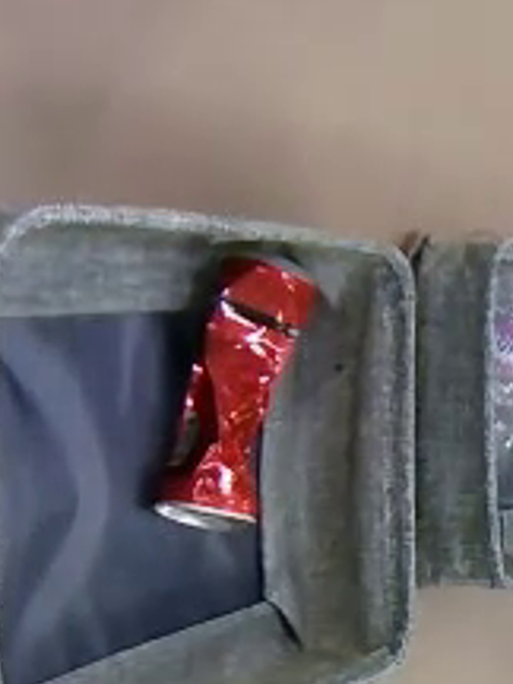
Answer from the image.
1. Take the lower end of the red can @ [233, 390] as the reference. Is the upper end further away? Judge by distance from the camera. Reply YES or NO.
YES
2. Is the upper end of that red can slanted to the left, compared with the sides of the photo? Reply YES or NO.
NO
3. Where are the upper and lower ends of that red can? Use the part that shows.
[276, 258] and [195, 525]
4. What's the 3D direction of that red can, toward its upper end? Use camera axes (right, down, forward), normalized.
(0.28, -0.93, 0.25)
